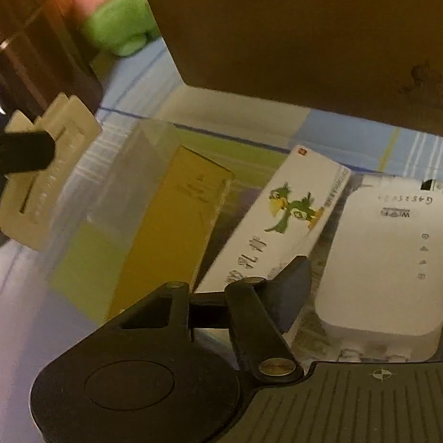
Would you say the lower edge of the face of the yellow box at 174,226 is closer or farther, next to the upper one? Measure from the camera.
Closer.
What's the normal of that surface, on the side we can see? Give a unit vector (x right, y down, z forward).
(0.19, -0.31, -0.93)
